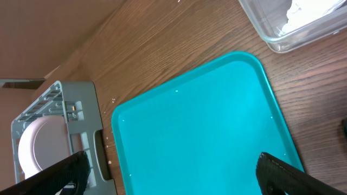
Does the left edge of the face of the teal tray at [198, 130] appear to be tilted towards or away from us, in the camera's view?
away
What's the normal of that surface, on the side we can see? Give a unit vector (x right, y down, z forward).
[-0.55, -0.02, -0.83]
